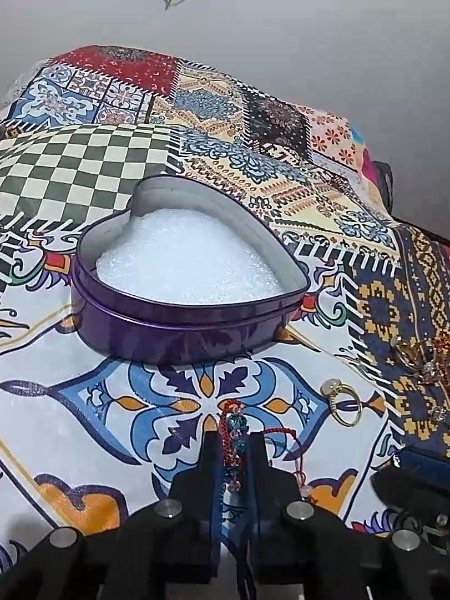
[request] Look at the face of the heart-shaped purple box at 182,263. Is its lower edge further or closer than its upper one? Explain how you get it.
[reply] Normal (right, down, forward): x=0.29, y=-0.64, z=-0.71
Result: Closer.
